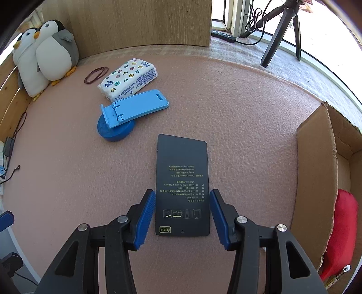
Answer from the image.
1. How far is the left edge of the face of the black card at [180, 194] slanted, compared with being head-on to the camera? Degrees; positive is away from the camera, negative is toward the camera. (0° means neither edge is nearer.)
1
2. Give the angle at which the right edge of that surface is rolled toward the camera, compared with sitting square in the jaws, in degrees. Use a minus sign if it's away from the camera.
1
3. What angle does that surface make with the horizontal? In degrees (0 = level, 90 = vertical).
4 degrees
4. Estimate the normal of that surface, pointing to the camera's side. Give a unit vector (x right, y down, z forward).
x=-0.02, y=-0.37, z=-0.93
